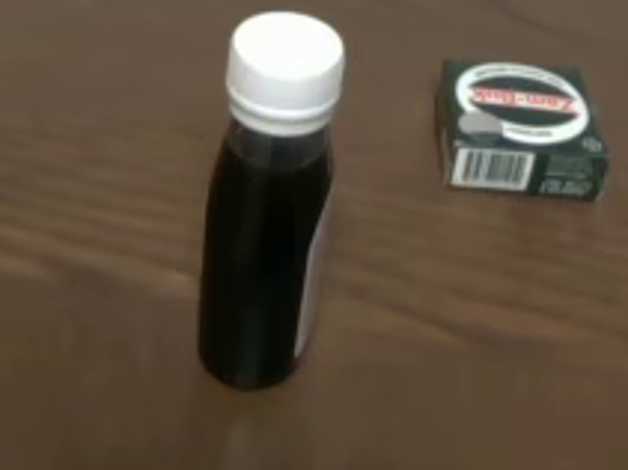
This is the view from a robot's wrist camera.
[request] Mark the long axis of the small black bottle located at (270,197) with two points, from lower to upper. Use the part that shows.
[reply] (244,388) and (295,14)
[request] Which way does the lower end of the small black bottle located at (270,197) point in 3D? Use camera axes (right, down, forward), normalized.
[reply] [-0.13, 0.81, 0.57]
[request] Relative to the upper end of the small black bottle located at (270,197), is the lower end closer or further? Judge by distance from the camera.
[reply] further
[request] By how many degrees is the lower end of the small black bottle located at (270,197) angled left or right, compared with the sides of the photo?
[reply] left by 8 degrees
